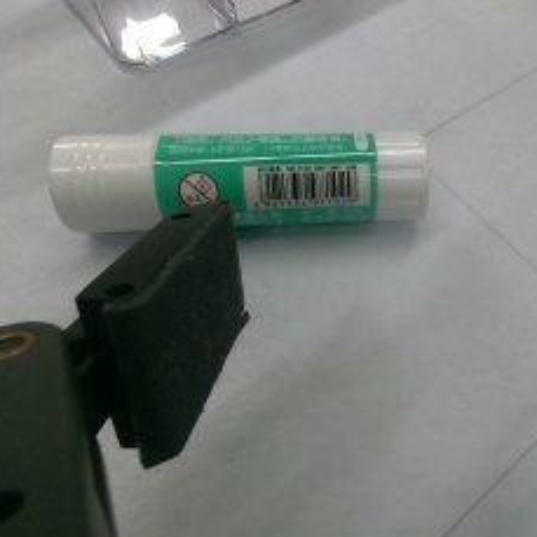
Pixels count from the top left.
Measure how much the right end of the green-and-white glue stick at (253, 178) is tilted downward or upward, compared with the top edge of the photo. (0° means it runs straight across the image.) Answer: 0 degrees
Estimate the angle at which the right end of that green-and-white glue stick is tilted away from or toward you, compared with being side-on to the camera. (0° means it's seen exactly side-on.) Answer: 6 degrees toward me
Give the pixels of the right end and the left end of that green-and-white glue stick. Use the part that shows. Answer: (428, 179) and (48, 177)
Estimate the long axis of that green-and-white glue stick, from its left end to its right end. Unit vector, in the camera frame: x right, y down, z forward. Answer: (1.00, -0.02, -0.08)
